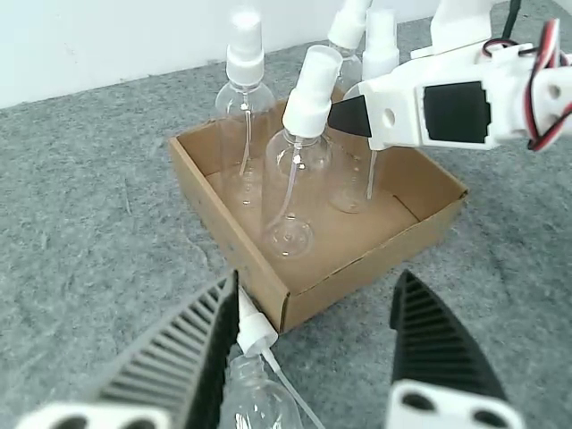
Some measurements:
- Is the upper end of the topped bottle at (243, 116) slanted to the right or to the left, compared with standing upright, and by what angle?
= Right by 2 deg.
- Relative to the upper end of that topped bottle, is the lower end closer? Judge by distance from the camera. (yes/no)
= No.
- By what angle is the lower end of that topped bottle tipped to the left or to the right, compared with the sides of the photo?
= Left by 3 deg.
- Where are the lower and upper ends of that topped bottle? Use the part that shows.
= (237, 213) and (248, 7)
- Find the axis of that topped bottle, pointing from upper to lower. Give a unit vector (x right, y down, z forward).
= (-0.13, 0.58, 0.81)
